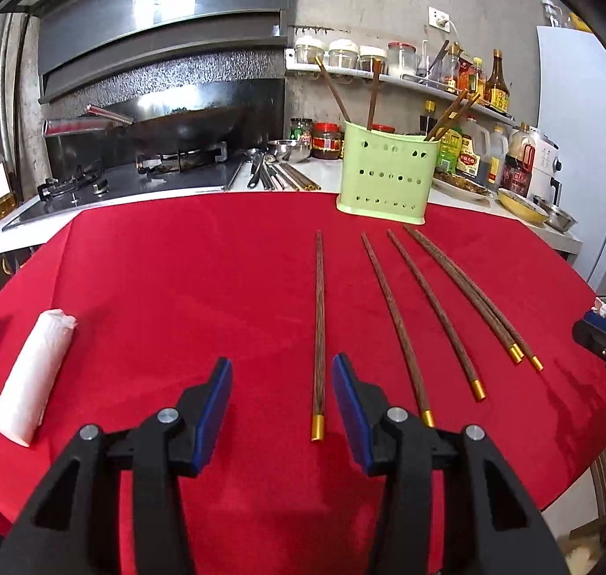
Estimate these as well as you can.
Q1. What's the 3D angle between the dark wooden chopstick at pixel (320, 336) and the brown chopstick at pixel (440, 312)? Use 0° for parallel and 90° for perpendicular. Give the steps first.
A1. Ends: upper (318, 231); lower (317, 441)
Axis, lower to upper (right, down, forward): x=0.04, y=-0.61, z=0.79
Other ends: upper (387, 230); lower (482, 400)
Other axis, lower to upper: x=-0.06, y=-0.61, z=0.79
Result: 6 degrees

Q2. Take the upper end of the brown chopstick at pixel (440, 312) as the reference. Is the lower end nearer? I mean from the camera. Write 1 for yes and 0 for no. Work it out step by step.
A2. Ends: lower (482, 400); upper (387, 230)
Axis, upper to lower (right, down, forward): x=0.06, y=0.61, z=-0.79
Result: 1

